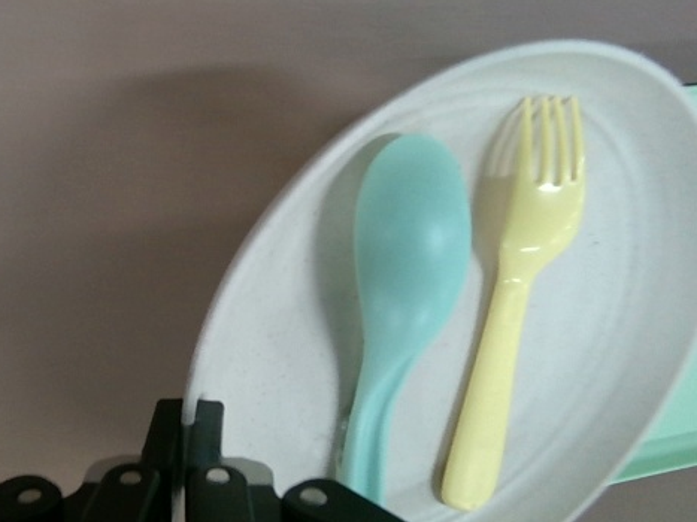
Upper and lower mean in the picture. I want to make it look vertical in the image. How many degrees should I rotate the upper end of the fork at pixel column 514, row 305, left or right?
turn it left by 14 deg
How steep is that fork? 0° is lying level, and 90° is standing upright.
3 deg
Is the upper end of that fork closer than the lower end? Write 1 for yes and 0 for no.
1
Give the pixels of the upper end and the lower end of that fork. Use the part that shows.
column 567, row 97 and column 460, row 510
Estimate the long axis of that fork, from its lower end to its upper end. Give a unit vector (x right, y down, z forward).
(0.12, -0.92, -0.38)
